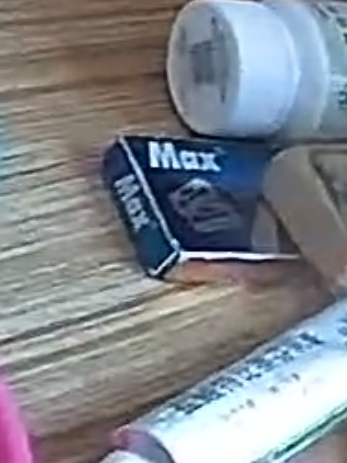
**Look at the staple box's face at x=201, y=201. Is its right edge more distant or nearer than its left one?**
More distant.

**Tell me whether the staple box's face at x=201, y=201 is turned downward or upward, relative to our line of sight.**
Up.

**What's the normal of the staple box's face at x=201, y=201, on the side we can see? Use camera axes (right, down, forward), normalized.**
(0.39, -0.64, -0.66)

